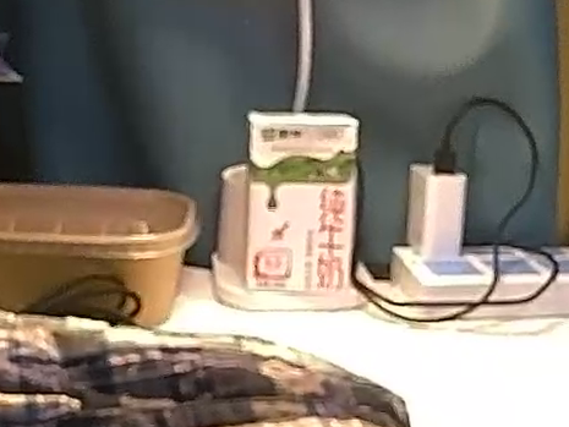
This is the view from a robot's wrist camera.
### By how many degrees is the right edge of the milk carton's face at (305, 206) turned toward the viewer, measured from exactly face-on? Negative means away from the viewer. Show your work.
Normal (right, down, forward): x=0.06, y=0.22, z=-0.97
Result: -5

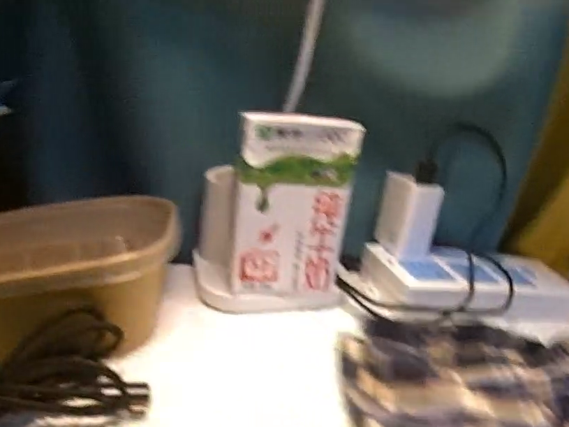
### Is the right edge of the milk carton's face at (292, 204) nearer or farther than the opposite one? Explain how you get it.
Normal (right, down, forward): x=0.18, y=0.27, z=-0.95
Result: Farther.

